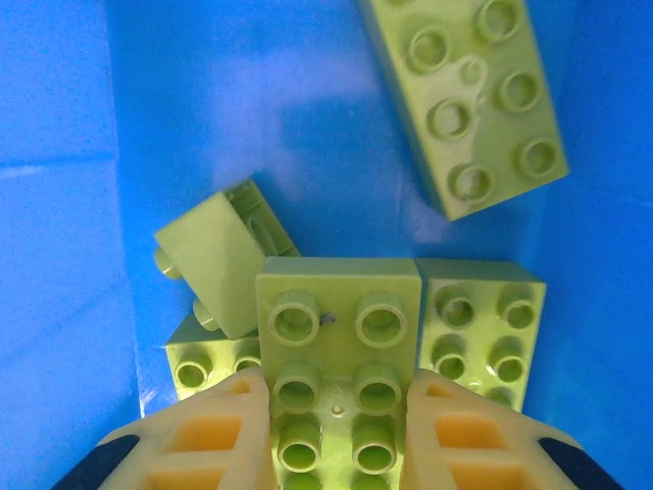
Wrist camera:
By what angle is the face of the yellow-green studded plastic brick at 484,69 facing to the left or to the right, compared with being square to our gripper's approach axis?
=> 0°
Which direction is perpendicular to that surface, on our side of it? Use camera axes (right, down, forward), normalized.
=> [-0.03, 0.26, -0.96]
